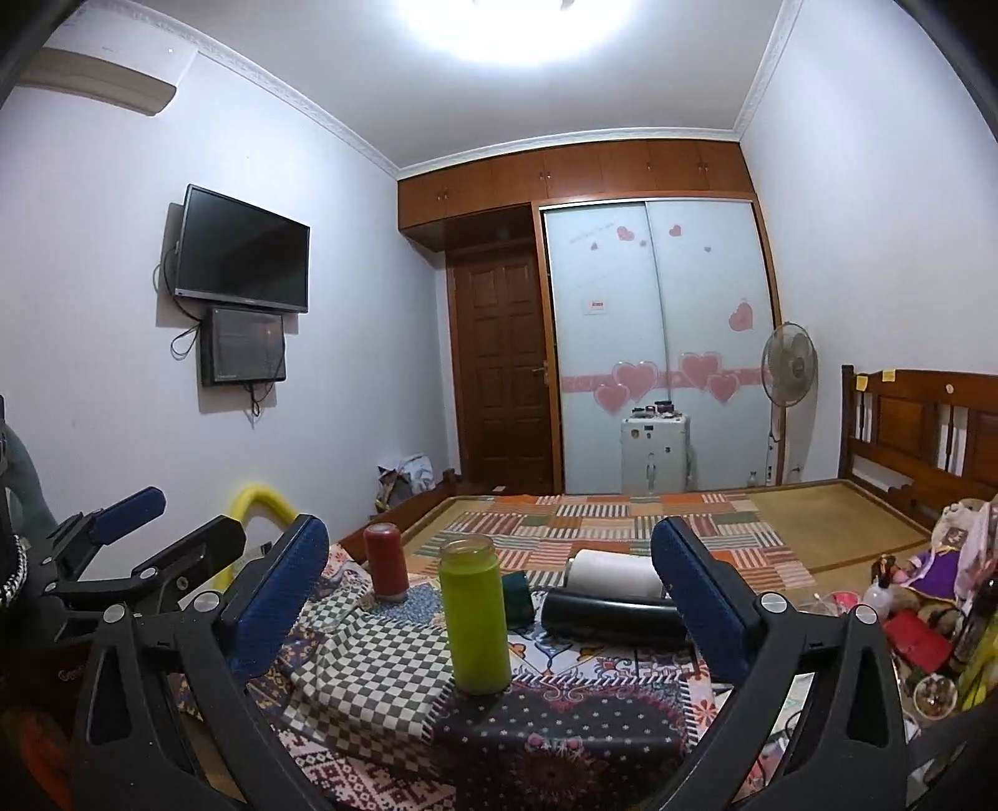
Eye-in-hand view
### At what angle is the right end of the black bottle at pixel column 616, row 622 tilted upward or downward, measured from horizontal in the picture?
6 deg down

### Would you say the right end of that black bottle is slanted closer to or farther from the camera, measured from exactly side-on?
closer

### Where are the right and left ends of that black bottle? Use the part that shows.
column 693, row 628 and column 540, row 611

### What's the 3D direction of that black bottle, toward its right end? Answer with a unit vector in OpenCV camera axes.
(0.88, -0.05, -0.48)

